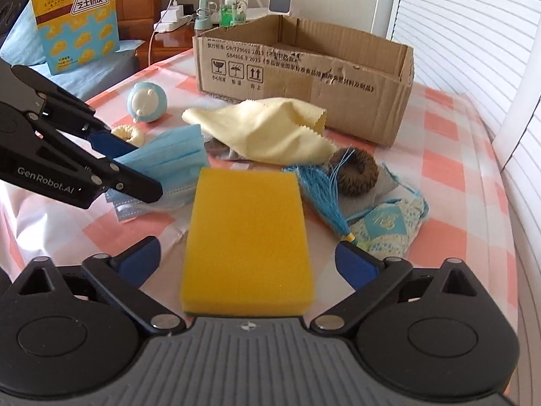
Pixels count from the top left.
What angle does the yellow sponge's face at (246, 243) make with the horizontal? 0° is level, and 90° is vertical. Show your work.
Normal (right, down, forward): (0.11, -0.64, -0.76)
Up: (0.08, -0.66, -0.75)
Result: 2°
